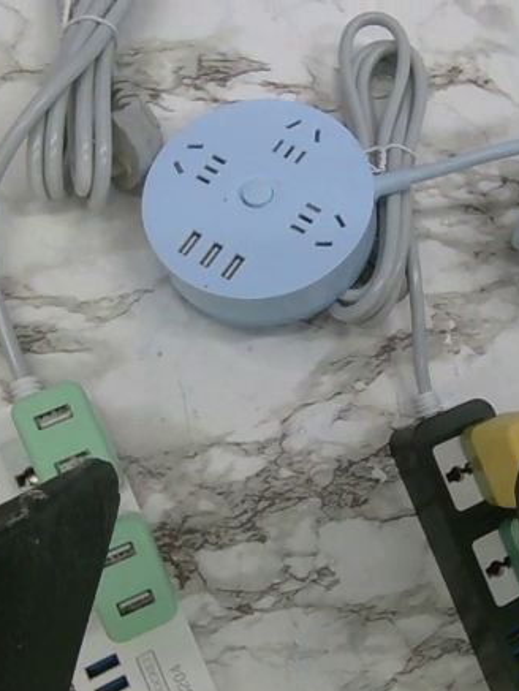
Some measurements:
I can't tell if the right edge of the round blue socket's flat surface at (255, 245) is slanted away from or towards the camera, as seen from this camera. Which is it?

towards the camera

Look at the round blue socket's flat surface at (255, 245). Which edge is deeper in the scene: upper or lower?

the upper edge

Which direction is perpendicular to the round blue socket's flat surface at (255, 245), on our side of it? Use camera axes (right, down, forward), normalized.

[-0.16, -0.37, -0.91]

